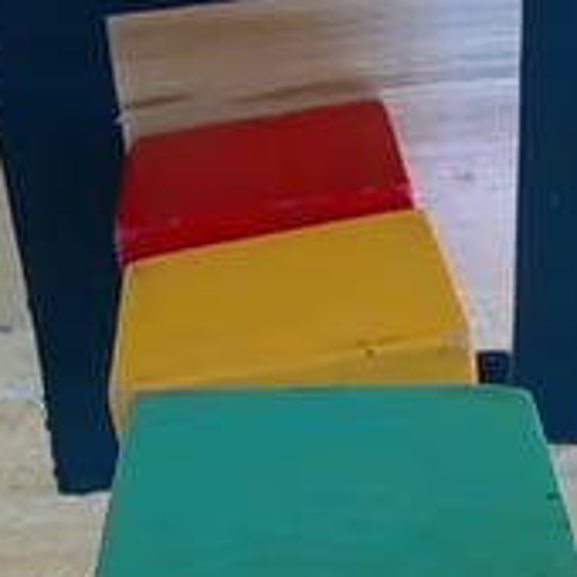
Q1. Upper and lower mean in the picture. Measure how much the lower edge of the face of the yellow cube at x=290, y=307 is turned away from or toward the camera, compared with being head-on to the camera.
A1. toward by 62°

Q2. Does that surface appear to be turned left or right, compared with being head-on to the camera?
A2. left

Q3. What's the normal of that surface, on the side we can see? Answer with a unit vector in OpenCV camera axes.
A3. [-0.16, -0.88, -0.45]

